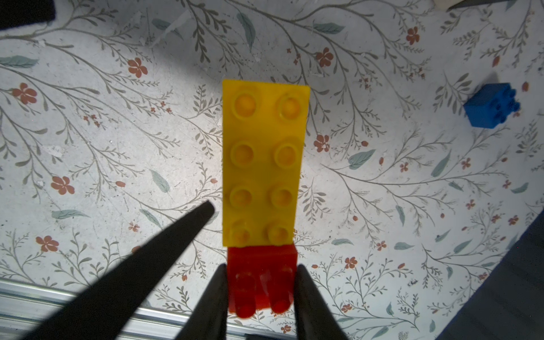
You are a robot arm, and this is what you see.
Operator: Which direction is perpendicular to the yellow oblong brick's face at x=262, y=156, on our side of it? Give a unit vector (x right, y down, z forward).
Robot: (0.18, 0.28, -0.94)
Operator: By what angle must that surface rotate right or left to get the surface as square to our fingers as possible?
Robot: turn it 8 degrees left
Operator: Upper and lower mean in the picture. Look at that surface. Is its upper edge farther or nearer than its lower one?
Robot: nearer
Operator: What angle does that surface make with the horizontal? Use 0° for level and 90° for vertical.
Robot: 2 degrees
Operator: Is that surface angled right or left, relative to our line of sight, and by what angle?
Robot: 8 degrees right
